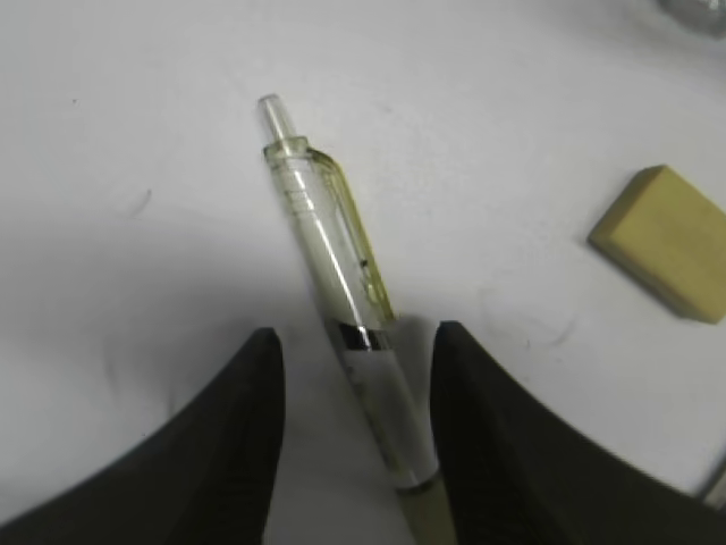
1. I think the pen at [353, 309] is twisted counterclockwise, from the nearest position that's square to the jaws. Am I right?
yep
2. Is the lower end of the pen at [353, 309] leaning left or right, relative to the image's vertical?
right
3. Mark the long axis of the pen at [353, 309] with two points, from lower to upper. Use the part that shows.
[437, 544] and [276, 93]
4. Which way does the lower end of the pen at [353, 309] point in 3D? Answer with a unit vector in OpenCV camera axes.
x=0.34, y=0.94, z=-0.01
